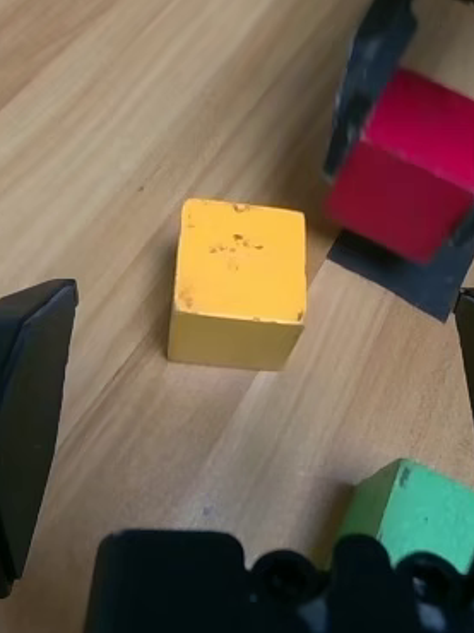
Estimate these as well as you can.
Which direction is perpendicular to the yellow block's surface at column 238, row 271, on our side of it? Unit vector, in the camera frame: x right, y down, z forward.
(0.14, -0.41, -0.90)
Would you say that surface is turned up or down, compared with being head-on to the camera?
Up
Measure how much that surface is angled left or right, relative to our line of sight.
Right by 9°
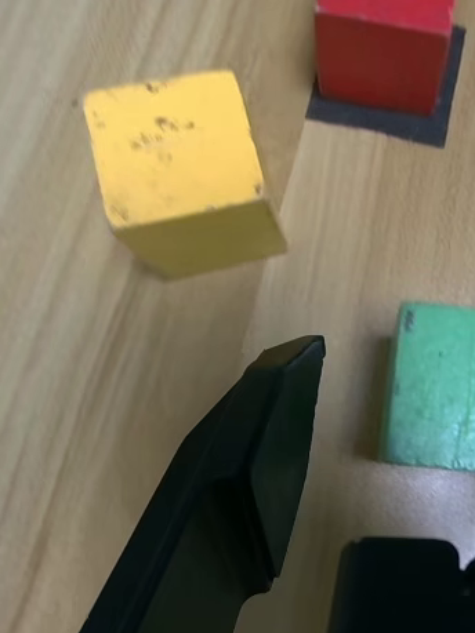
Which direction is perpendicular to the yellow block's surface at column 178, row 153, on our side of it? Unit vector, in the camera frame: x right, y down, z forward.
(-0.19, -0.27, -0.94)
